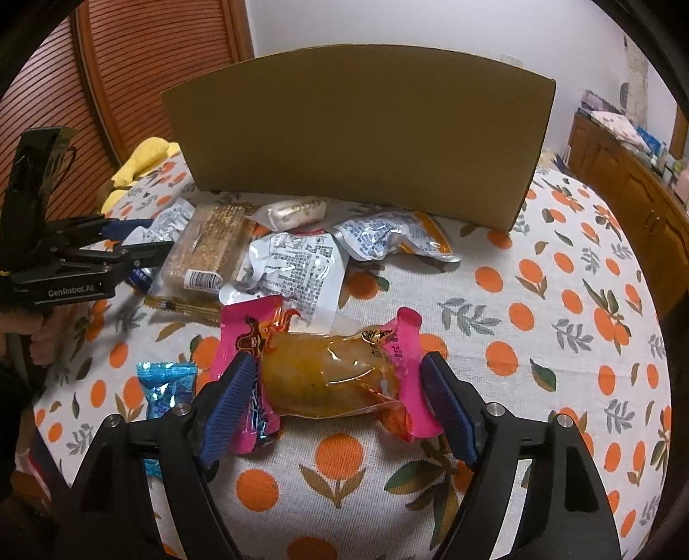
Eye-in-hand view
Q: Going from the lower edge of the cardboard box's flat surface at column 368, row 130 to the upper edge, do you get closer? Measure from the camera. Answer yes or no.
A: Yes.
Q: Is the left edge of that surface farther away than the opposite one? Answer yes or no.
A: Yes.
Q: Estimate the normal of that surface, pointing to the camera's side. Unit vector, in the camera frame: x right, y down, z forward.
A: [-0.31, 0.78, -0.54]
